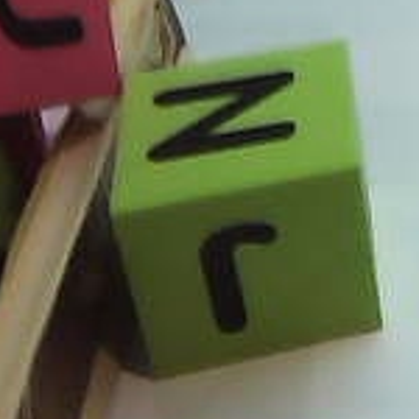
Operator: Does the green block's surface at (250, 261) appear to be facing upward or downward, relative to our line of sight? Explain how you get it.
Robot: Normal (right, down, forward): [0.02, 0.65, -0.76]
Result: downward
